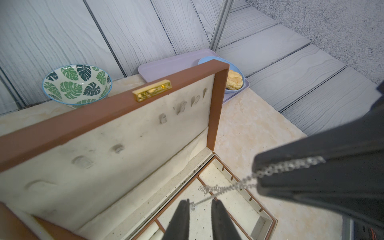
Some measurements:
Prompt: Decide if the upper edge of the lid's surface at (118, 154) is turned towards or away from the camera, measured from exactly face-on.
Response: Towards.

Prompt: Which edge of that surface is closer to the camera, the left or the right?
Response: The left edge.

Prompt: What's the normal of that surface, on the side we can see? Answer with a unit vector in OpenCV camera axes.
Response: (0.71, 0.50, -0.50)

